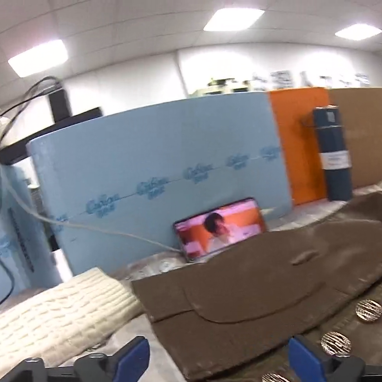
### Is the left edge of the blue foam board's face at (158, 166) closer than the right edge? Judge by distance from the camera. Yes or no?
yes

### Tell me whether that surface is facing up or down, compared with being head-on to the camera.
up

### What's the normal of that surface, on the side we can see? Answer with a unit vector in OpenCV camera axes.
(0.45, -0.08, -0.89)

